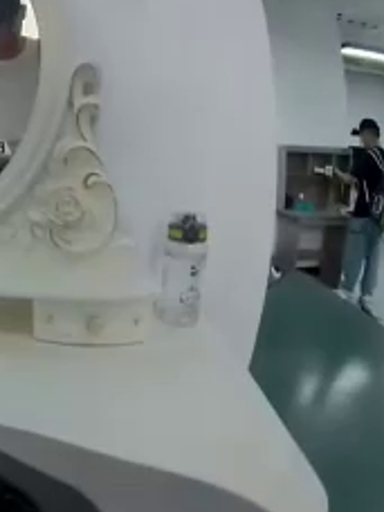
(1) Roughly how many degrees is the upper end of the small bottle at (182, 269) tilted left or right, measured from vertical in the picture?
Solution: 6° right.
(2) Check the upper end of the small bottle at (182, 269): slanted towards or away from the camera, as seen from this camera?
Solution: Towards.
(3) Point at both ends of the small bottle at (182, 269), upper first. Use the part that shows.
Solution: (186, 214) and (175, 324)
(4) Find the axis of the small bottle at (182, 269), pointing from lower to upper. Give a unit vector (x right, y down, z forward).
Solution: [0.09, -0.98, -0.16]
